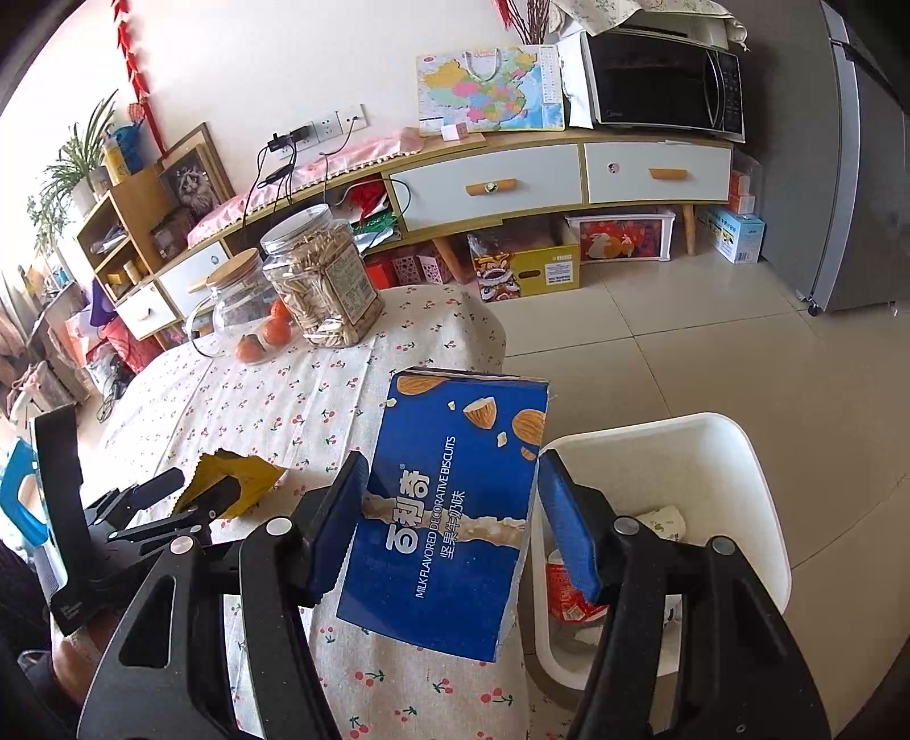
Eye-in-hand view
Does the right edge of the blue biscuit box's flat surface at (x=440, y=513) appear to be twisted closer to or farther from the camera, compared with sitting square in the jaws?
closer to the camera

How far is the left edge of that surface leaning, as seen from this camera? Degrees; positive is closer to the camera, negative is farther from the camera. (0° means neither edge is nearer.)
-13

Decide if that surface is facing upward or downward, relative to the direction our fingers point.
upward

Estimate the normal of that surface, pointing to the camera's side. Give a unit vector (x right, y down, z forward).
[-0.18, -0.41, -0.89]

